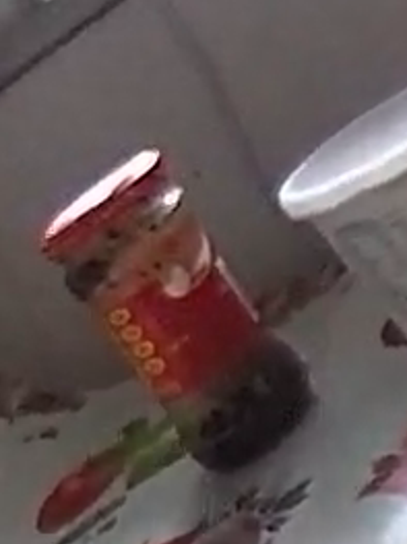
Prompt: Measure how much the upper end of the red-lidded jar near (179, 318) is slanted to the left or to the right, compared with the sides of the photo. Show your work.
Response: Ends: upper (93, 183); lower (269, 450)
Result: Left by 33°.

